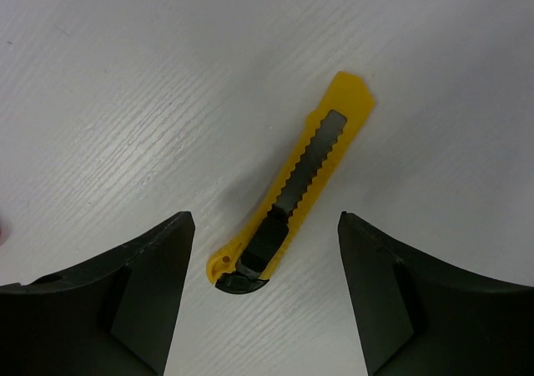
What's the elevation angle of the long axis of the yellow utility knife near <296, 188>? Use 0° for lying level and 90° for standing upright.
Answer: 3°
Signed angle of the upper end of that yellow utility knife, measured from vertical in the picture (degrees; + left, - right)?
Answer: -31
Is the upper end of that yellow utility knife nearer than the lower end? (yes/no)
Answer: yes
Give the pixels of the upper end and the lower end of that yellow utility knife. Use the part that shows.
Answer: <362, 79> and <231, 297>
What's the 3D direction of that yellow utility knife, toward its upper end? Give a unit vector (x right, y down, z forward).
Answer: [0.49, -0.85, -0.20]
